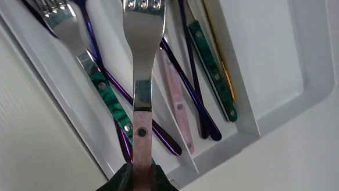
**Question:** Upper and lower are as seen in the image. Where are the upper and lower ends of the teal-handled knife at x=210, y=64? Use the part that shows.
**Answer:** x=182, y=2 and x=234, y=121

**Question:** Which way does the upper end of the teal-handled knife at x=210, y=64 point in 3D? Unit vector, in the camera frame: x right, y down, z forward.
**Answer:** (-0.47, -0.83, -0.30)

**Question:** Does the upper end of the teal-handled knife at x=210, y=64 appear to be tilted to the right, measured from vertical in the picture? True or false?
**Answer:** false

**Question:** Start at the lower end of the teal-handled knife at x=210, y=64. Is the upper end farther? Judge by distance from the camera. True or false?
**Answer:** false

